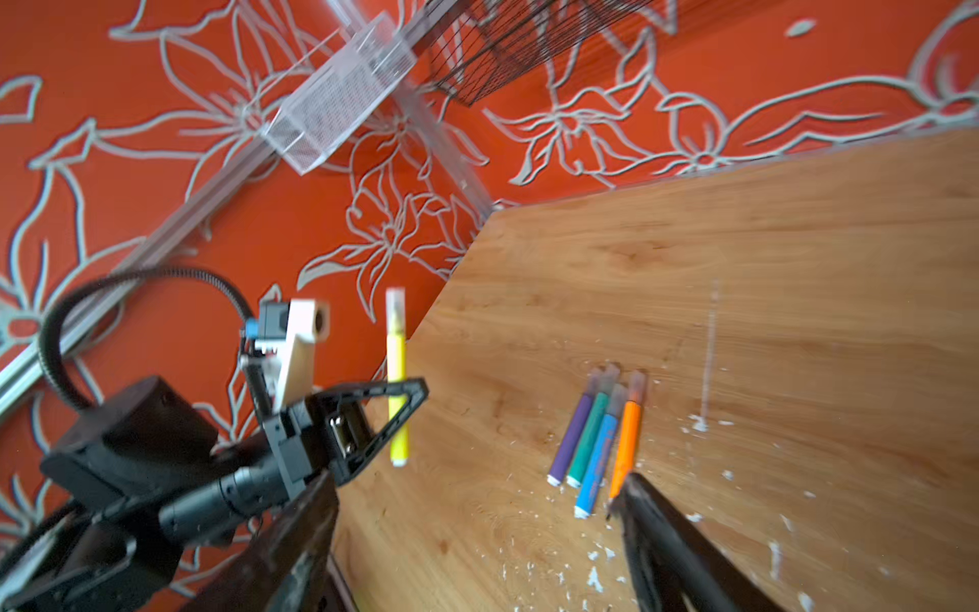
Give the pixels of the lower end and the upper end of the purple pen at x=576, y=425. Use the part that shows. x=552, y=485 and x=599, y=369
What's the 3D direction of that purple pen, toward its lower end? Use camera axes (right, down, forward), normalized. x=-0.49, y=0.77, z=-0.40
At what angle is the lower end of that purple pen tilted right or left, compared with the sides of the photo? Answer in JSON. {"direction": "left", "degrees": 22}
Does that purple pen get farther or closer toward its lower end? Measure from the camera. closer
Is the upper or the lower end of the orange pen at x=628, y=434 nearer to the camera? lower
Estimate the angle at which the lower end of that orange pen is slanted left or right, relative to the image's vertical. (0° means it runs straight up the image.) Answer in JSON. {"direction": "left", "degrees": 11}
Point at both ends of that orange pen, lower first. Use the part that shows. x=615, y=501 and x=640, y=372
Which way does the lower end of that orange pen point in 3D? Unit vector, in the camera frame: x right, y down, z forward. x=-0.40, y=0.78, z=-0.49
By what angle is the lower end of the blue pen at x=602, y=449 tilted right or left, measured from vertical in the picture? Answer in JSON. {"direction": "left", "degrees": 17}
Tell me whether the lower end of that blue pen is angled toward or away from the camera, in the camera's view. toward
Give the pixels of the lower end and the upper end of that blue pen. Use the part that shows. x=580, y=520 and x=621, y=384
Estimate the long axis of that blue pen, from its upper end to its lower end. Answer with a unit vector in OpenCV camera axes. x=-0.45, y=0.79, z=-0.41
